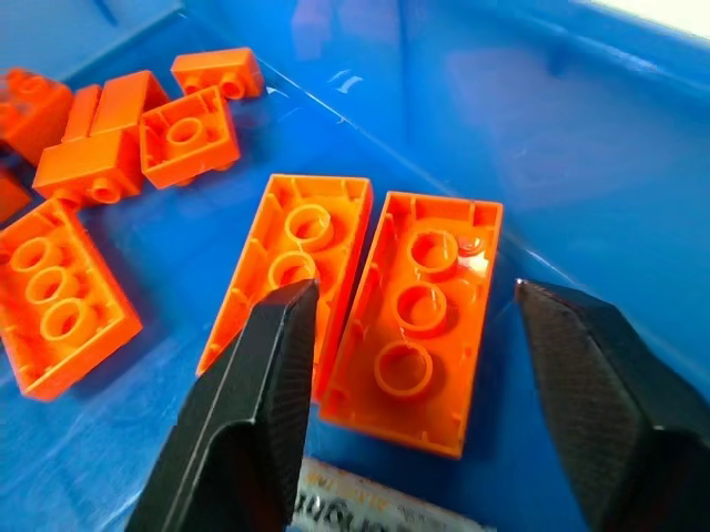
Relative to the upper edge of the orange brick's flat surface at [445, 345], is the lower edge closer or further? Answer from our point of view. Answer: Closer.
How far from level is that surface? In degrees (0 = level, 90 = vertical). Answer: 4 degrees.
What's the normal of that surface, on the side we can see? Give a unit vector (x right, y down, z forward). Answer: [-0.23, -0.49, -0.84]
